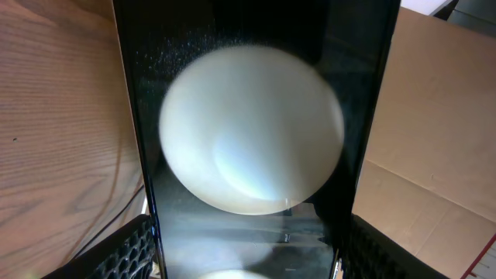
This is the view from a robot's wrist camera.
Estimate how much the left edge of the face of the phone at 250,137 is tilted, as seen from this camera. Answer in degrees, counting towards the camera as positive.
-1
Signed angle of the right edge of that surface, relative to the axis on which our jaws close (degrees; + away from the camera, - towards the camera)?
-1
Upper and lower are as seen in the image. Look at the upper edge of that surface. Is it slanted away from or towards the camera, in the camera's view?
towards the camera
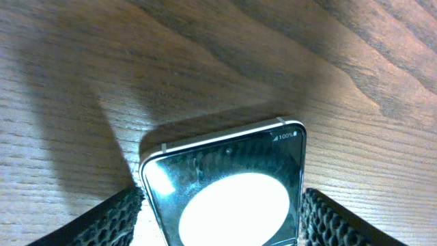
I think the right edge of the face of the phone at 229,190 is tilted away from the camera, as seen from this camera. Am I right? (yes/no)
yes
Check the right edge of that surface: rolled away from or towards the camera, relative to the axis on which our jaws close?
away from the camera
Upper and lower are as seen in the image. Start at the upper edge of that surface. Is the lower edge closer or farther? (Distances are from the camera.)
farther
